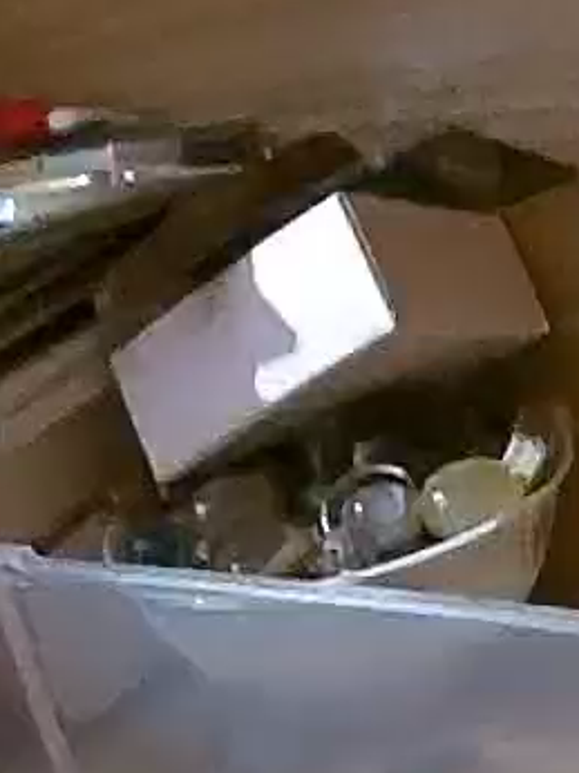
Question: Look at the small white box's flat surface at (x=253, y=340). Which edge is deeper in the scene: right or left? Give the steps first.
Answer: Normal (right, down, forward): (-0.57, 0.09, -0.82)
Result: Left

